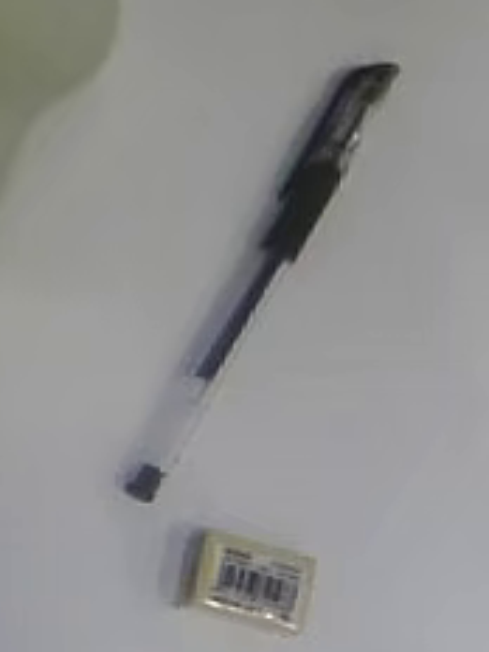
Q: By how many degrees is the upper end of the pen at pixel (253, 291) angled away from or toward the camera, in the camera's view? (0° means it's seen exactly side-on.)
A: Away from the camera by 22°.
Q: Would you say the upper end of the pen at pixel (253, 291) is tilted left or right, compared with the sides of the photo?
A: Right.
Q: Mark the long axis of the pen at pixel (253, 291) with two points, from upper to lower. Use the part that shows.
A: (380, 59) and (137, 499)
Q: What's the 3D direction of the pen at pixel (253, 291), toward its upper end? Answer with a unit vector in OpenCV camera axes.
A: (0.41, -0.84, 0.35)
